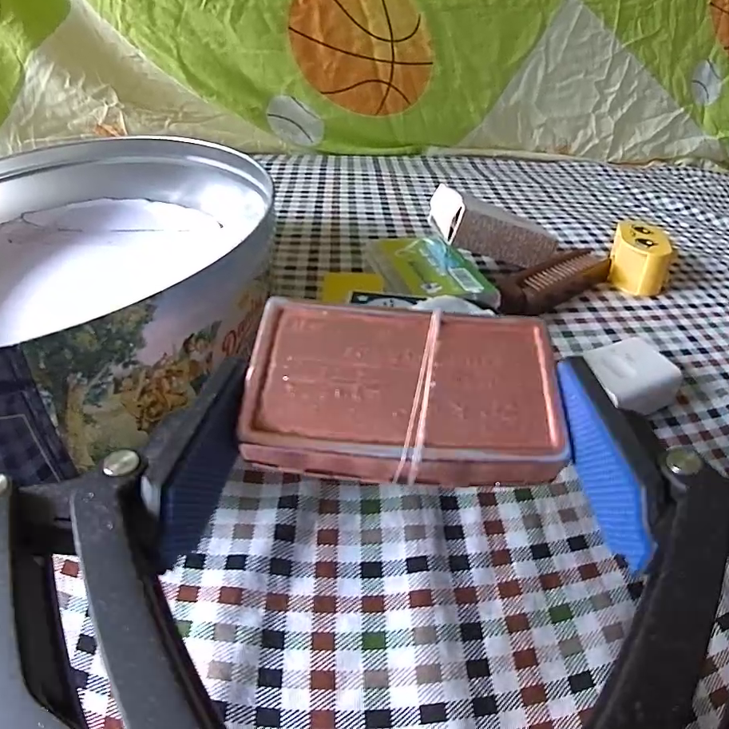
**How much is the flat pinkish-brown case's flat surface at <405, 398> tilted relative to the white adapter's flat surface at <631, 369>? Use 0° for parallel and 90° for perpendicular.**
16 deg

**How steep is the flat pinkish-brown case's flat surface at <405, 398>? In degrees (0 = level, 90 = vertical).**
17 deg

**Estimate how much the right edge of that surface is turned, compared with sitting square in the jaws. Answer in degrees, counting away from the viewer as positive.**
3

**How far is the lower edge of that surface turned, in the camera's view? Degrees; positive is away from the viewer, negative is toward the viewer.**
-30

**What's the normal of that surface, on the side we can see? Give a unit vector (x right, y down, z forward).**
x=0.01, y=-0.55, z=-0.83

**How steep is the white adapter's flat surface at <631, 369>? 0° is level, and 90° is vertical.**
1 deg

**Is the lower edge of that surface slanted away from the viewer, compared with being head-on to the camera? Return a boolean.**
False

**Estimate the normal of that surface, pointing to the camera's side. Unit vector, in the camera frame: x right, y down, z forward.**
x=0.06, y=-0.76, z=-0.65

